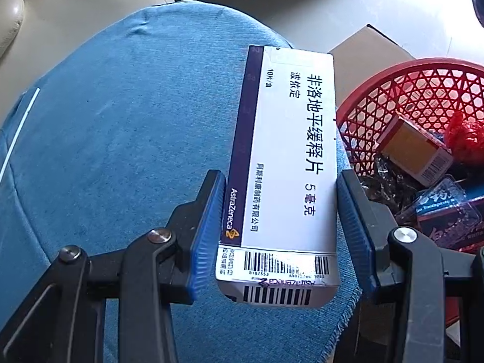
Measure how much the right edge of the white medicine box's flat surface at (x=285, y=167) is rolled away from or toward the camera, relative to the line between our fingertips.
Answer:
away by 5 degrees
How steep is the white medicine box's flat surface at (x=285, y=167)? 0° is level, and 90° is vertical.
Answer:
26 degrees
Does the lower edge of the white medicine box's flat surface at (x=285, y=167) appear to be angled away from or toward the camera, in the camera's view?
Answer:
toward
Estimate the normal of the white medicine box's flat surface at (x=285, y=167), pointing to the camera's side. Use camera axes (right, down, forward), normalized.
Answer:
x=0.00, y=-0.34, z=-0.94
